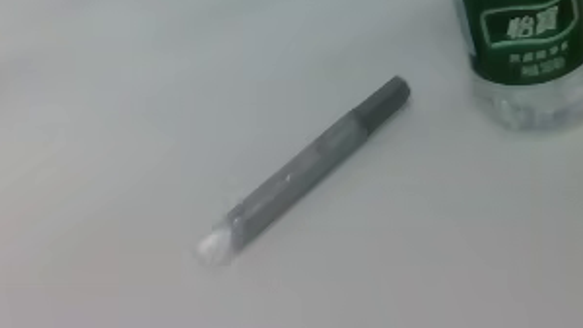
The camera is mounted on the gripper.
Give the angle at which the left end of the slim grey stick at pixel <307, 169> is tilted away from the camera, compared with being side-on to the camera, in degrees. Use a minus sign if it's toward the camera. -23
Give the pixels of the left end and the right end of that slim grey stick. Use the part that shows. <202, 259> and <406, 83>
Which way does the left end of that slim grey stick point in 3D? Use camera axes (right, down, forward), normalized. x=-0.71, y=0.59, z=-0.38
